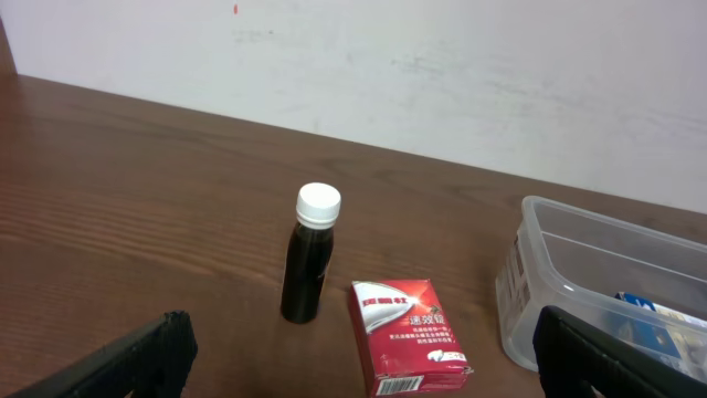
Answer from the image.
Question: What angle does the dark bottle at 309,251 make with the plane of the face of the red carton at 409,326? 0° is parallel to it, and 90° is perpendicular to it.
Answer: 83 degrees.

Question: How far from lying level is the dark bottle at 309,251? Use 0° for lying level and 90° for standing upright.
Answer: 85 degrees.

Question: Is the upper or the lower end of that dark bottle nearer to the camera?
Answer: Upper.

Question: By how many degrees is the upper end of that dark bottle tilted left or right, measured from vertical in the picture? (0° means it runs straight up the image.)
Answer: 12 degrees right.

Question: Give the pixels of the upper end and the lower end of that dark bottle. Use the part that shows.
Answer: 323,184 and 295,322

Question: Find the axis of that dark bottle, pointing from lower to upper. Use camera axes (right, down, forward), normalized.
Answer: [0.22, -0.87, -0.44]

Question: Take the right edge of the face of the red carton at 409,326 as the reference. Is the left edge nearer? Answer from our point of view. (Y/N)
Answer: Y

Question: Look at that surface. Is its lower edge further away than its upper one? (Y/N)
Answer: N

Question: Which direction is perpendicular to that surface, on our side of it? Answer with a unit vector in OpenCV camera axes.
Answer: [0.13, -0.84, -0.52]

